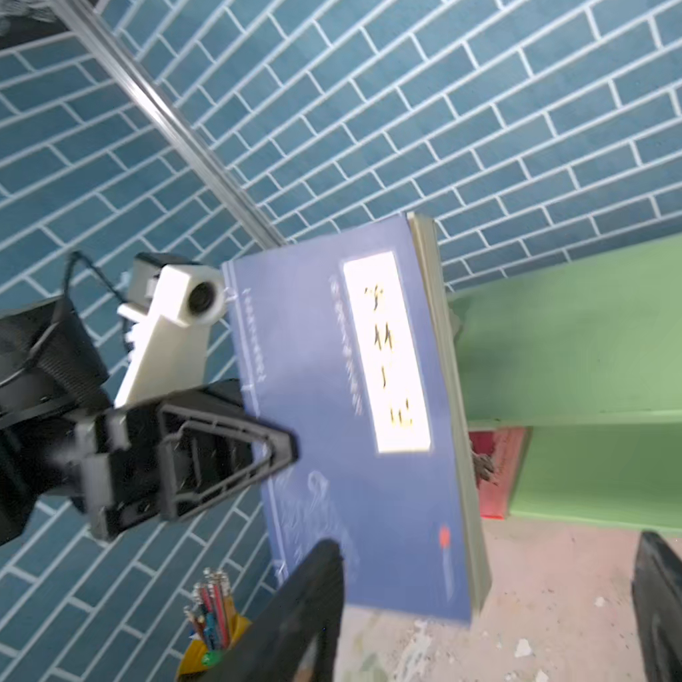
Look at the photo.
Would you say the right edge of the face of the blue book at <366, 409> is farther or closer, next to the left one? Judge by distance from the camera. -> closer
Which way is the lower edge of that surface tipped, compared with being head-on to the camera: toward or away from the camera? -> away from the camera
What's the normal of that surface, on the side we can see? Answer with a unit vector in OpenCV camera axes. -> x=-0.61, y=0.17, z=-0.77
